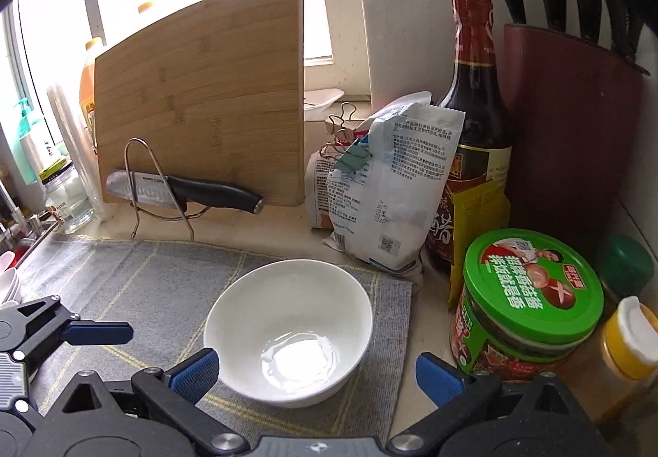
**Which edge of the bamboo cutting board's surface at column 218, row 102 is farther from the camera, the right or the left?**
Left.

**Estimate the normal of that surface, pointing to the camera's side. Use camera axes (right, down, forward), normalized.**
(-0.31, 0.28, -0.91)

